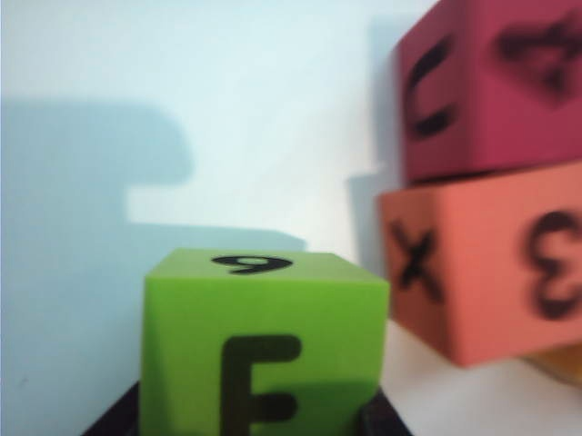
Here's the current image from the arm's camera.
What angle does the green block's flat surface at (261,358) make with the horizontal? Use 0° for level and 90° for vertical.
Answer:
6°
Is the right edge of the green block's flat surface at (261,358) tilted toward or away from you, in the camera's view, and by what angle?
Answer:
Away by 4°
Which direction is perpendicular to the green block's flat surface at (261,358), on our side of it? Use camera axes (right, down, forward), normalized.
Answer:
(0.14, -0.02, -0.99)
